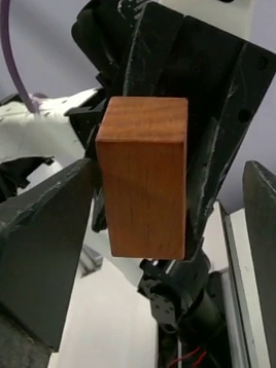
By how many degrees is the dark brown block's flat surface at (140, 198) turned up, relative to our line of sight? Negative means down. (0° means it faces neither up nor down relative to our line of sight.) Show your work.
Normal (right, down, forward): (-0.09, 0.67, -0.74)
Result: -44
